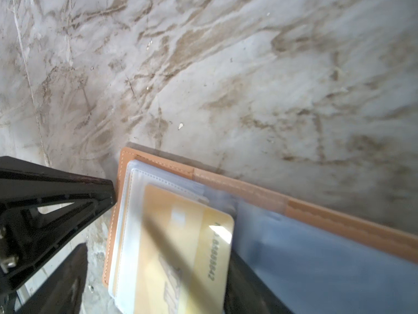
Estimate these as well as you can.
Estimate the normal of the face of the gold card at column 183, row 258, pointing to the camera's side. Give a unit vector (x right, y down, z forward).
(-0.43, 0.02, -0.90)

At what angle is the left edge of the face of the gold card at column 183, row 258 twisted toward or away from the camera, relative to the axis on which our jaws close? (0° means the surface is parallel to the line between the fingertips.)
43° away from the camera

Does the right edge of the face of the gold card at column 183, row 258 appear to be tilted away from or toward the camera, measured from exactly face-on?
Toward the camera

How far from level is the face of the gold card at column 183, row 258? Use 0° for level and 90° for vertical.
6°

